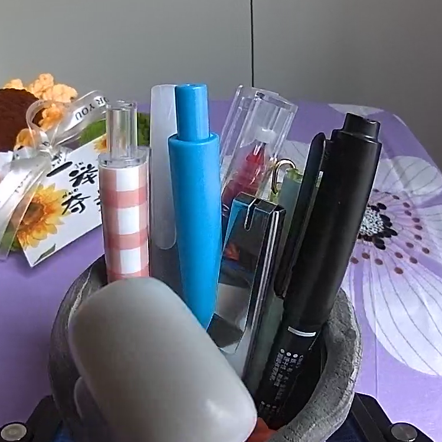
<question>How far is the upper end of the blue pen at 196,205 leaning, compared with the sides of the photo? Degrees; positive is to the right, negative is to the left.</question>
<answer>-3</answer>
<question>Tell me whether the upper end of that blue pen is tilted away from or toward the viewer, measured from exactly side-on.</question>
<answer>toward</answer>
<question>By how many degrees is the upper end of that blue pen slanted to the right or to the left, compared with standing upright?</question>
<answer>right by 3°</answer>
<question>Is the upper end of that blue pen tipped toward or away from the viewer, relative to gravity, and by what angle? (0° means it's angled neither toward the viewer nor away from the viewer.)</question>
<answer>away by 22°</answer>
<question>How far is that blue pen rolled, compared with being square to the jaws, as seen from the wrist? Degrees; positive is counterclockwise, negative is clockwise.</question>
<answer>3</answer>
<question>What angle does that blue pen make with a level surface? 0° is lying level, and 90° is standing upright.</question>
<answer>68°</answer>
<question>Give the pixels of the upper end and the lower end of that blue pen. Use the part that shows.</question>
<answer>190,83 and 203,328</answer>
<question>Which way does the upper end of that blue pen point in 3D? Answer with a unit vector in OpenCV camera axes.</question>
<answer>(-0.03, -0.95, -0.32)</answer>
